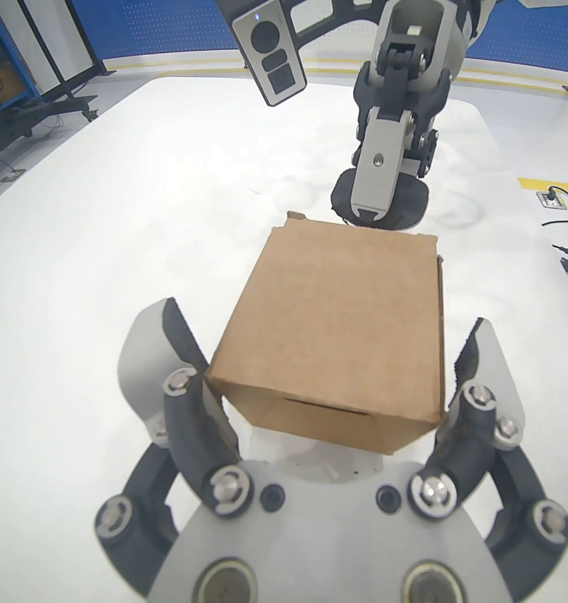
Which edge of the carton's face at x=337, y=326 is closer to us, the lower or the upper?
the lower edge

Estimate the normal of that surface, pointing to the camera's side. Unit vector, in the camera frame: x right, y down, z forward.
(-0.09, -0.62, -0.78)

